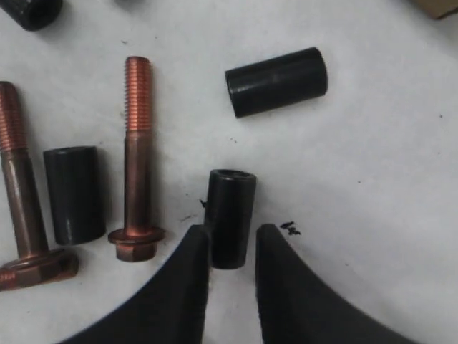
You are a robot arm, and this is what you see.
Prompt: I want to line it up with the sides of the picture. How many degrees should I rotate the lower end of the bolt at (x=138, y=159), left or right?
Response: Turn it right by 1 deg

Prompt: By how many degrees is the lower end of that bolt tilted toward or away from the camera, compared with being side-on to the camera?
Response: Away from the camera by 1 deg

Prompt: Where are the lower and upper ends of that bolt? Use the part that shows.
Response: (x=136, y=261) and (x=139, y=56)

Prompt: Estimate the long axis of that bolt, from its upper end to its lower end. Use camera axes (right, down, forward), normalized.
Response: x=-0.02, y=1.00, z=0.04

